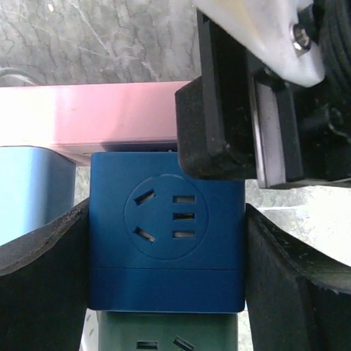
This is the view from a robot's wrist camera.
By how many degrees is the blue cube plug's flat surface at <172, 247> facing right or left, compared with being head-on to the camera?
left by 5 degrees
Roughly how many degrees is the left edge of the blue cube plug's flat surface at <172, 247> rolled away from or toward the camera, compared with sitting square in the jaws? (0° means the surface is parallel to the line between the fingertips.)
away from the camera by 3 degrees
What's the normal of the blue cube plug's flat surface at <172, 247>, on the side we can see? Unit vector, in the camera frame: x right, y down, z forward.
x=-0.08, y=-0.13, z=-0.99
